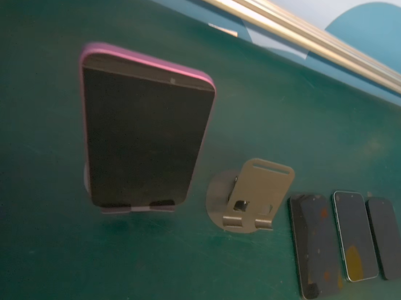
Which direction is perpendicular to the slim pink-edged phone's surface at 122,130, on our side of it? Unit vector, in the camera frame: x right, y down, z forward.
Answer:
x=0.04, y=0.70, z=-0.71
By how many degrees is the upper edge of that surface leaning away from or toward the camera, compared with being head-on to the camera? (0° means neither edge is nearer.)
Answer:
toward by 42°
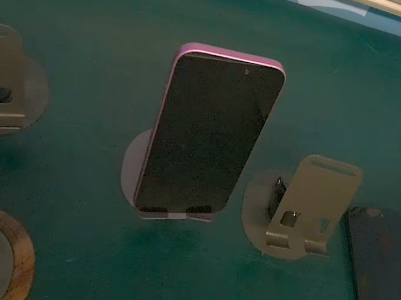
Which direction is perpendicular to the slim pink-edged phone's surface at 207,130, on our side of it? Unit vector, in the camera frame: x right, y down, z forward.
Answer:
x=0.05, y=0.74, z=-0.67
